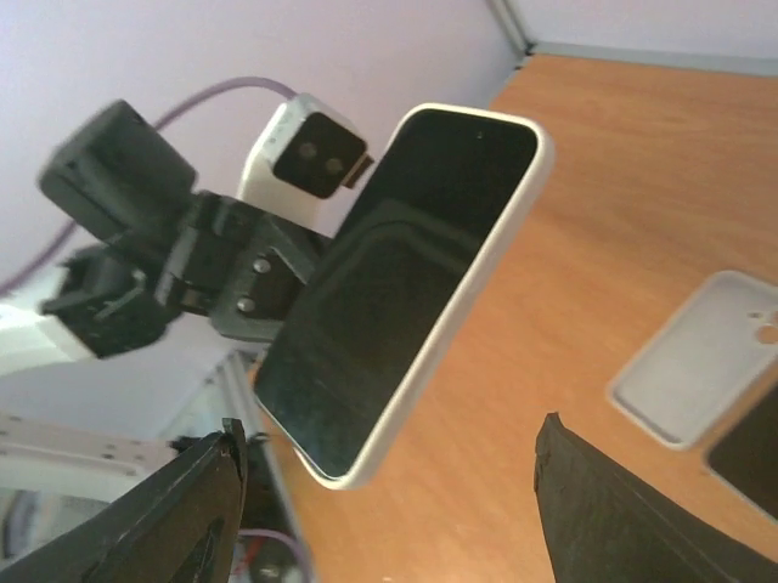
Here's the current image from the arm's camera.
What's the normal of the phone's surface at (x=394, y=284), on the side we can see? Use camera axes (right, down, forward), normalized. (-0.59, -0.32, -0.74)
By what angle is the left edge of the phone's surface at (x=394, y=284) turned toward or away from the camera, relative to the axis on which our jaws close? Away by 36°.
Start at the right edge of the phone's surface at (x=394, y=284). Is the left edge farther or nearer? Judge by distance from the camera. Farther.
